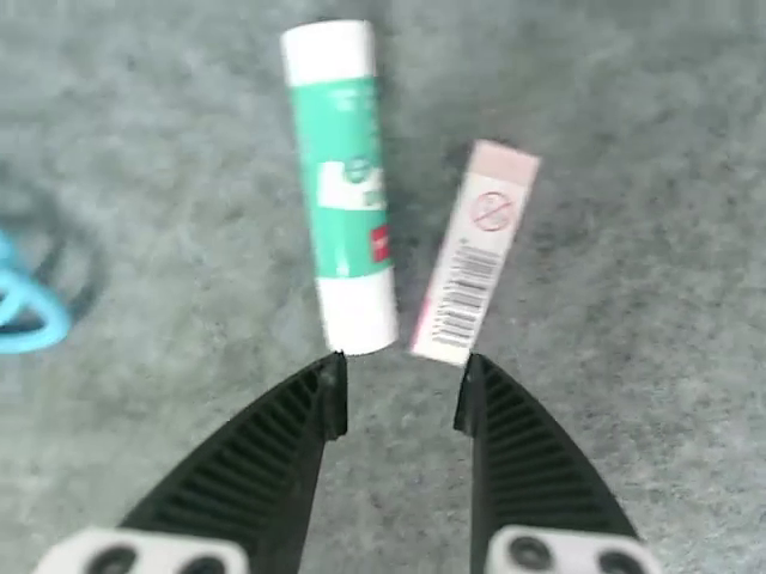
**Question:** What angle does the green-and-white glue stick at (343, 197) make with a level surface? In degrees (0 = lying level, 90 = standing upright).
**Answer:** 0°

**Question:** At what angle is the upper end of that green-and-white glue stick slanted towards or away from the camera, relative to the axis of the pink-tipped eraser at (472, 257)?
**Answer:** Towards by 6°

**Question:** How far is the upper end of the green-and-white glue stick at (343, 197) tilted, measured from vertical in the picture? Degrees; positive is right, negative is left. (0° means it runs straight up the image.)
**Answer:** -7

